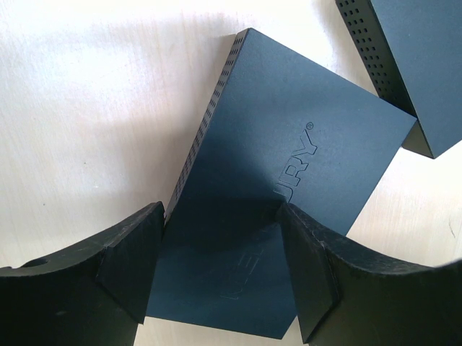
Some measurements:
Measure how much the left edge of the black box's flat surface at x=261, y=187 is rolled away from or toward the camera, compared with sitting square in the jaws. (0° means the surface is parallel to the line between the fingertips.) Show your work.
Normal (right, down, forward): (0.17, 0.33, -0.93)
Line between the fingertips: (1.00, -0.01, -0.01)
Result: Toward by 10 degrees
